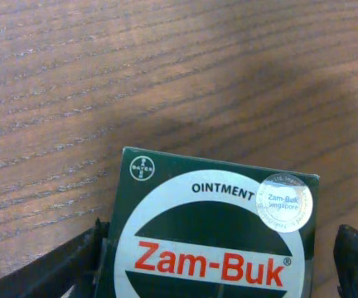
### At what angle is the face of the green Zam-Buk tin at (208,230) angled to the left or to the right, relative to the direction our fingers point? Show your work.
Normal (right, down, forward): (-0.12, -0.15, -0.98)
Fingers: (0.16, -0.42, 0.89)
Result: Right by 3°.

